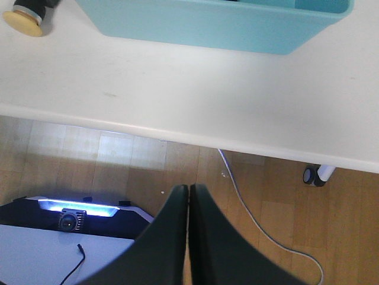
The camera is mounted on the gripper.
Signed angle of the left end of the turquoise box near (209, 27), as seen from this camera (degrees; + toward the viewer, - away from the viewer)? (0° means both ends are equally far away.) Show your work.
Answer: Ends: left (78, 20); right (347, 33)
Axis, right to left (right, down, forward): x=-0.99, y=-0.09, z=0.10
Result: -4
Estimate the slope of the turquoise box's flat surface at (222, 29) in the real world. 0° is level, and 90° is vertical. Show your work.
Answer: Normal (right, down, forward): x=-0.09, y=1.00, z=0.00
Up: x=0.08, y=-0.07, z=-0.99
Result: 86 degrees
